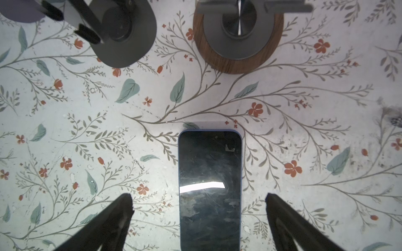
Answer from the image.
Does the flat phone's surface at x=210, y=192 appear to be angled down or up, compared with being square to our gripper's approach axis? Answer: up
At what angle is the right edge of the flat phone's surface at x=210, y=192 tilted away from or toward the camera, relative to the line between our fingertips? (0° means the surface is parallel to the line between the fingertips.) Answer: toward by 3 degrees
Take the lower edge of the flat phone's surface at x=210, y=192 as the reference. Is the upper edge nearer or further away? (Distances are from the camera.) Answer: nearer
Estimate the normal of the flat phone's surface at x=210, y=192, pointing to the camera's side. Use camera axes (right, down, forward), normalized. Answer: (-0.04, 0.13, -0.99)
